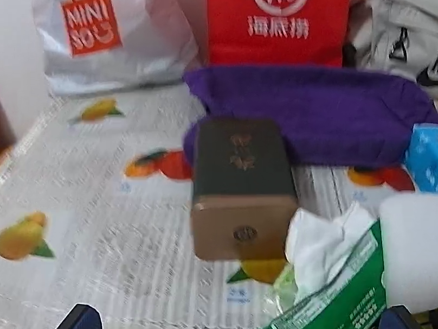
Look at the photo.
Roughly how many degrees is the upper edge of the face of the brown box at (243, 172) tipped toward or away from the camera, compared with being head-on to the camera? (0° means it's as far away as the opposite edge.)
50 deg away
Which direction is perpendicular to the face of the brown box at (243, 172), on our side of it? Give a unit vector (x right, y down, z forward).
x=-0.03, y=-0.78, z=-0.62
